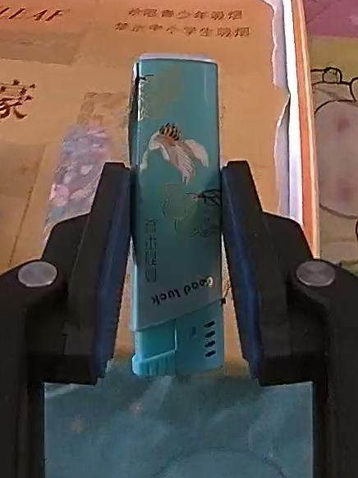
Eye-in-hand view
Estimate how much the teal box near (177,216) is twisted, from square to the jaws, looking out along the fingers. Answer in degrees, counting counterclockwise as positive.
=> 0
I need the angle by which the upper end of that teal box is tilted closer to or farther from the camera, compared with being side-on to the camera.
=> 7° farther.
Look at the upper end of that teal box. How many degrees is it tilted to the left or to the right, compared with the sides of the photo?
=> 0°.
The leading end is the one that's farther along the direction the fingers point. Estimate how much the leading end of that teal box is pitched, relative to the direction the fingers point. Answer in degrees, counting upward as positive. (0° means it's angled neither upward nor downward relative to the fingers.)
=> 49
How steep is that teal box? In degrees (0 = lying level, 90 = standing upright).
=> 22°.
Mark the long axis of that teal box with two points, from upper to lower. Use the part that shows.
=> (177,55) and (178,375)
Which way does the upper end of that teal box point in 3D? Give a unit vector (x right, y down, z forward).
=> x=0.00, y=-1.00, z=0.07
